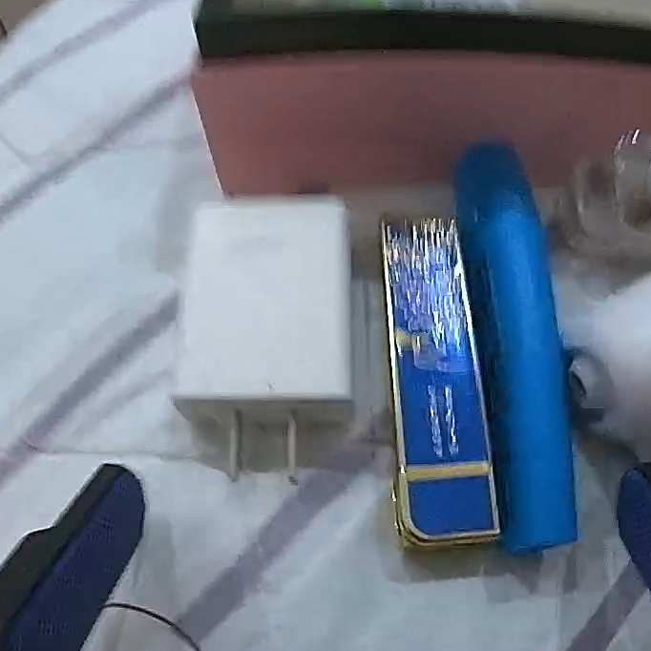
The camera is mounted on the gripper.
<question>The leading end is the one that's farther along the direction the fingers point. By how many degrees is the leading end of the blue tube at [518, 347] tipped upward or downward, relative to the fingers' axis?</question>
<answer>Up by 45 deg</answer>
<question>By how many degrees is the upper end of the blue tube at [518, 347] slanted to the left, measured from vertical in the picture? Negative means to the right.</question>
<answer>8</answer>
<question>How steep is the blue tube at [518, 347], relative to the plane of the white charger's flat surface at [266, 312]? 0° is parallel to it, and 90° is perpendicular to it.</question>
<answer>2 deg</answer>
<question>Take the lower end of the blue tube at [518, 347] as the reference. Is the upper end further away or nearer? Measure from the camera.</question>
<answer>Further away</answer>
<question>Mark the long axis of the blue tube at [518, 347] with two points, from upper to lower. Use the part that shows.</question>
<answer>[484, 143] and [542, 551]</answer>
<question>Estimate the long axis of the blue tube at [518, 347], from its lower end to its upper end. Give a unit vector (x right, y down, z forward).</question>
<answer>[0.02, -0.89, 0.46]</answer>
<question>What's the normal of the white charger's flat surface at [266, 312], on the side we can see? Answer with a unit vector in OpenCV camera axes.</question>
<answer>[-0.05, -0.43, -0.90]</answer>
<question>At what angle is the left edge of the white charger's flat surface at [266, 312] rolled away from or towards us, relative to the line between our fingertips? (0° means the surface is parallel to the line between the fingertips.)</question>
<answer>Towards by 1 deg</answer>
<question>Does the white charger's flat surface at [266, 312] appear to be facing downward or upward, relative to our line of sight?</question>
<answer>Up</answer>
